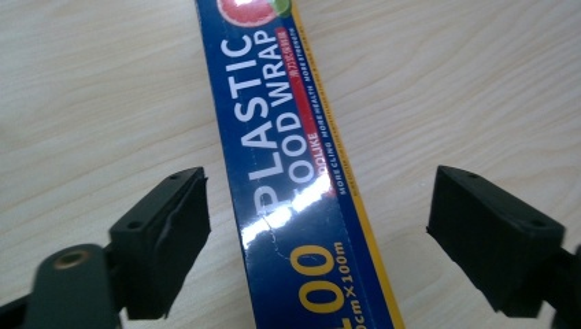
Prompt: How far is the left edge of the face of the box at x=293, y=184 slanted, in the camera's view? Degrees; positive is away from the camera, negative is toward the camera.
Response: -3

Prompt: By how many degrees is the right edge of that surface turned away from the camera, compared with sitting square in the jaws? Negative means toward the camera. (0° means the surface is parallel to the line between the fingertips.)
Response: 2

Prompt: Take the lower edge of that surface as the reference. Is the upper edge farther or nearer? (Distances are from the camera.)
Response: farther

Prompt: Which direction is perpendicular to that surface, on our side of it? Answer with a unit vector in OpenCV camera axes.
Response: (0.04, -0.31, -0.95)

